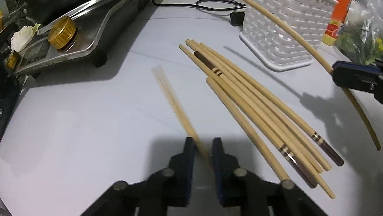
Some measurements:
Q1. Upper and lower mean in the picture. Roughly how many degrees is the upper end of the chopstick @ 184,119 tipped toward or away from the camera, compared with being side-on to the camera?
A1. away by 35°

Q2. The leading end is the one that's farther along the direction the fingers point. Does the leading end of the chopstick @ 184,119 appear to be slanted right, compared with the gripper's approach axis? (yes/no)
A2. no

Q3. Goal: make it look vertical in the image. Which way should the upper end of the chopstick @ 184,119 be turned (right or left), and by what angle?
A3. turn it right by 30°

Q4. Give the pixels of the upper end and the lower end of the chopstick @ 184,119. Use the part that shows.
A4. 155,66 and 215,170

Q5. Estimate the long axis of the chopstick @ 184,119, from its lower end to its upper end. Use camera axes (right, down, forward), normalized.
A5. [-0.46, -0.72, 0.53]

